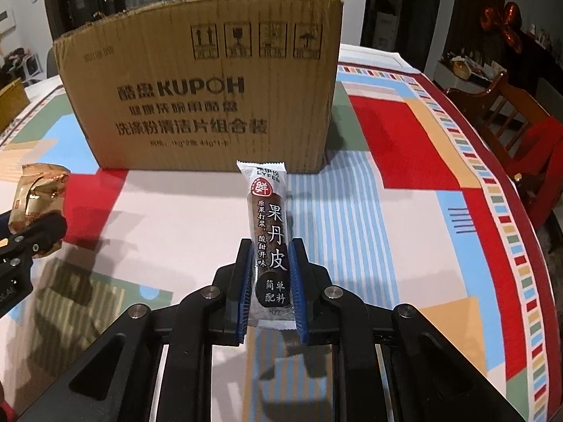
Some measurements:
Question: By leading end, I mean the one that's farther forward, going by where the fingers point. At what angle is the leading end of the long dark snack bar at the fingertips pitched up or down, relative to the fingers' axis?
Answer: Up by 34°

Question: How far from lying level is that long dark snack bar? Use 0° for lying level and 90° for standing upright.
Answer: 2°

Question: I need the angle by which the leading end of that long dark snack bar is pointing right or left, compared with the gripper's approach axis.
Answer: Left by 4°

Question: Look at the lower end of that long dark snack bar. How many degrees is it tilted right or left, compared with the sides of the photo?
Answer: Right by 3°

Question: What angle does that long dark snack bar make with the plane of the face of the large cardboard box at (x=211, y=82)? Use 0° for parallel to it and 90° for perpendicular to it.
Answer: 84°

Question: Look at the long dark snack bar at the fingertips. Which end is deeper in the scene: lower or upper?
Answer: The upper end

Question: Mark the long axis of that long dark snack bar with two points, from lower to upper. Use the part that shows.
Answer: (x=275, y=330) and (x=265, y=160)

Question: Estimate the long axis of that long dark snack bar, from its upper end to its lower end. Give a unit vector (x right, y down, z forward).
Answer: x=0.08, y=0.83, z=-0.55

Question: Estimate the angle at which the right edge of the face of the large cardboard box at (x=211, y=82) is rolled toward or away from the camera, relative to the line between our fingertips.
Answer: Toward the camera by 2°

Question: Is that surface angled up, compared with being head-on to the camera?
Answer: No

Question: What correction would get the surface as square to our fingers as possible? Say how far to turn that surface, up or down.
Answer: Turn it up by 32°

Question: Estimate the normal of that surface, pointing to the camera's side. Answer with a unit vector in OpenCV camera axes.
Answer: x=-0.01, y=0.81, z=-0.58

